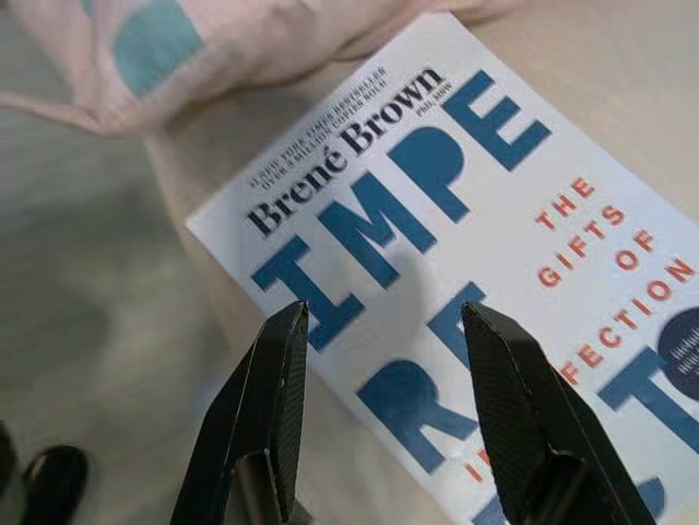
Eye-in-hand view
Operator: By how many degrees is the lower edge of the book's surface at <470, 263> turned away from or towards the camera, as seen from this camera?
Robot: 13° towards the camera
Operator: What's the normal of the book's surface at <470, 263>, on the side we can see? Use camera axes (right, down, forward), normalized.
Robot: (-0.12, -0.23, -0.97)
